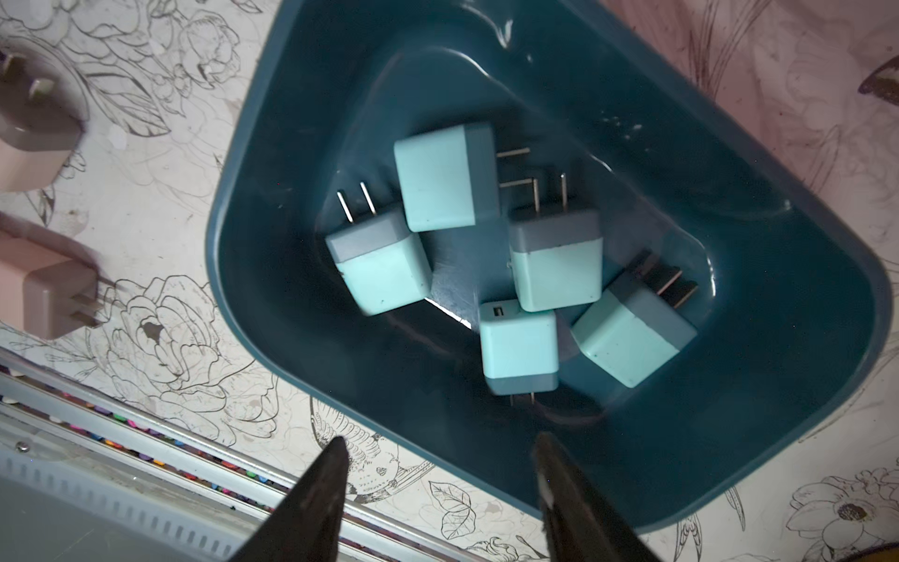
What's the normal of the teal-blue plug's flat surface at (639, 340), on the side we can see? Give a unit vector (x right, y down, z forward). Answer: (-0.08, 0.37, -0.93)
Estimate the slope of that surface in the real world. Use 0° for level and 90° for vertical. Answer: 3 degrees
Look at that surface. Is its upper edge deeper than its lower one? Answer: Nope
